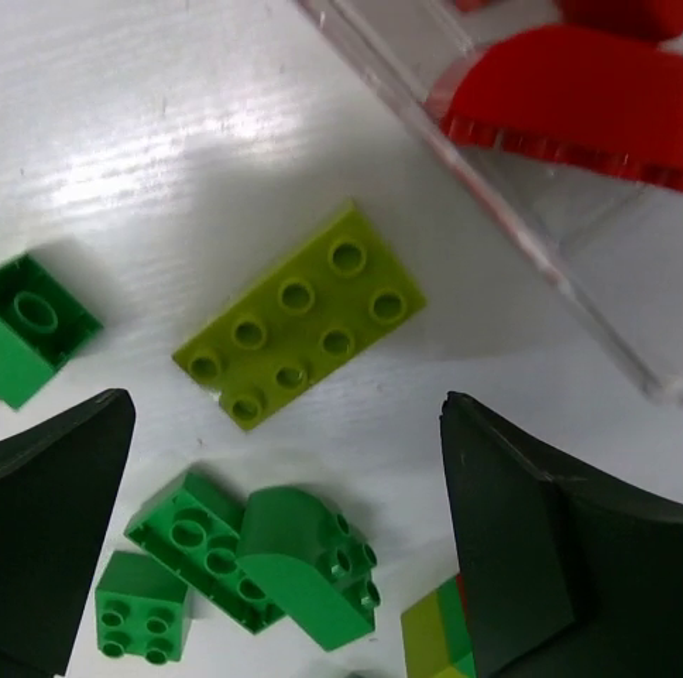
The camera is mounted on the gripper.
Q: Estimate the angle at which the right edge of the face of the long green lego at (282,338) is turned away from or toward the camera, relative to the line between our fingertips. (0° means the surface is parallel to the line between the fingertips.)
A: Toward by 4°
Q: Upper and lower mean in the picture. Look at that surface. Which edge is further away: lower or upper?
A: Lower
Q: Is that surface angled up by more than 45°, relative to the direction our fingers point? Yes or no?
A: No
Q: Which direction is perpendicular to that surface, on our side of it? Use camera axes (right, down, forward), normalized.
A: (0.00, 0.38, -0.93)
